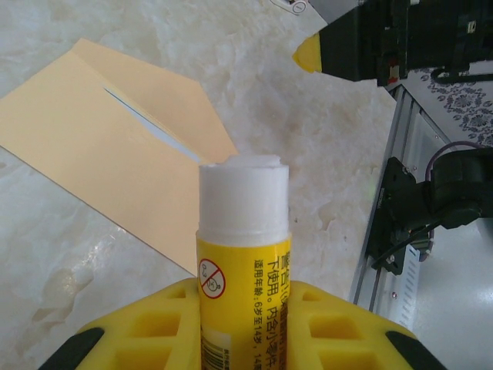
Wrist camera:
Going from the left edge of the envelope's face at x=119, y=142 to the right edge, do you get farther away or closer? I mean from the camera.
farther away
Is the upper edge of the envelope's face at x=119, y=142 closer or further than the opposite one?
further
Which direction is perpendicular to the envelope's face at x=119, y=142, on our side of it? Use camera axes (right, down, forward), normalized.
[0.53, -0.30, -0.79]
